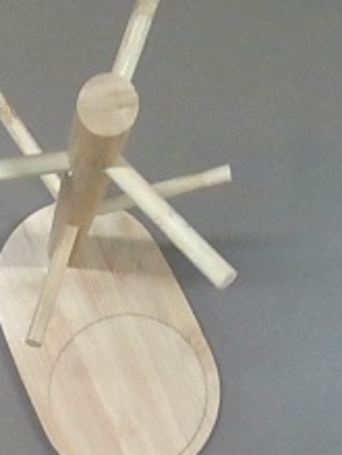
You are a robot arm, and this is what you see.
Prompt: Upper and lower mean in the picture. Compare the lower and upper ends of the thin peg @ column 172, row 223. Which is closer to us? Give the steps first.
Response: Ends: lower column 230, row 282; upper column 113, row 163
Axis, upper to lower (right, down, forward): (0.66, 0.66, -0.36)
Result: Lower.

